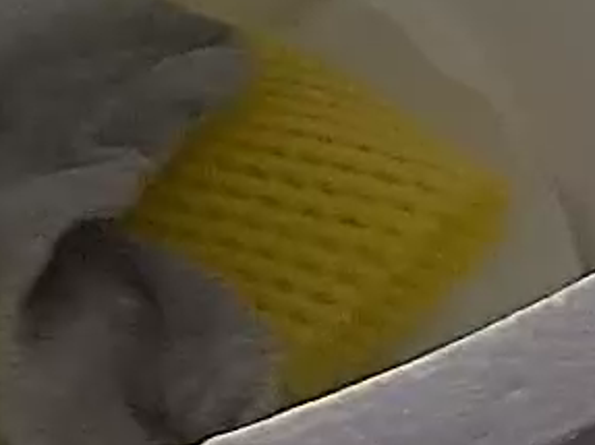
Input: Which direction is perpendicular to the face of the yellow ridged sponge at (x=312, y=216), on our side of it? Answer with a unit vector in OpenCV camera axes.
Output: (-0.09, -0.60, -0.80)
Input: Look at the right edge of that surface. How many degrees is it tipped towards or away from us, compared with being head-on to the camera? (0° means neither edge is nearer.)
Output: Towards by 6 degrees
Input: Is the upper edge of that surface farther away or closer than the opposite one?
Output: Farther away
